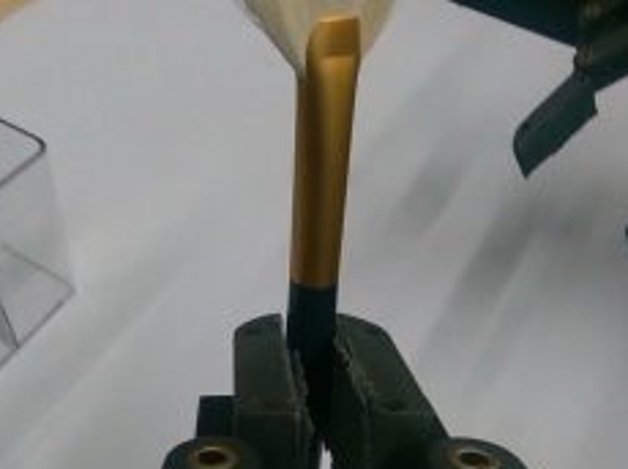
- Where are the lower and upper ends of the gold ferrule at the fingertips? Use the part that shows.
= (x=313, y=287) and (x=334, y=16)
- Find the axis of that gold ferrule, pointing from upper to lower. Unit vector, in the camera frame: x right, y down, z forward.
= [-0.06, 0.91, 0.42]
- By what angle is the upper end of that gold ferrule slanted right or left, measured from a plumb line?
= 10 degrees left.
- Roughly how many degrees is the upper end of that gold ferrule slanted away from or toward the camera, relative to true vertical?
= 21 degrees away from the camera.
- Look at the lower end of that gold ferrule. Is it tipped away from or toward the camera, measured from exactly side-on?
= Away from the camera.
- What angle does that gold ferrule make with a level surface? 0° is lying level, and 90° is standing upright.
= 67 degrees.
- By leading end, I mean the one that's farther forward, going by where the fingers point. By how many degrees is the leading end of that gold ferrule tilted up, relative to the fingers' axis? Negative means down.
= -74
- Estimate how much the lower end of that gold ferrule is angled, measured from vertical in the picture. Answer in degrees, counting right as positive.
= -4
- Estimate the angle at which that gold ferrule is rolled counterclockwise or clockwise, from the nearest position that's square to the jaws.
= 1 degree clockwise.
